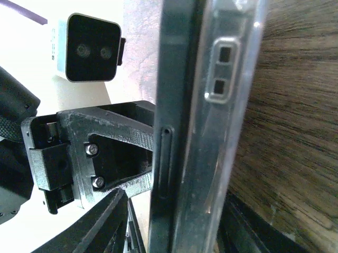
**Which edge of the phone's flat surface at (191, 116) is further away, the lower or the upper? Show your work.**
Normal (right, down, forward): x=-0.38, y=0.24, z=-0.89
Result: Lower.

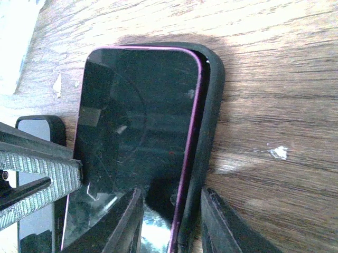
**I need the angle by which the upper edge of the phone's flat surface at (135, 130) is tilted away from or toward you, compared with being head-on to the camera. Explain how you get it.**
Normal (right, down, forward): x=-0.50, y=0.01, z=-0.86
Result: Toward by 2 deg.

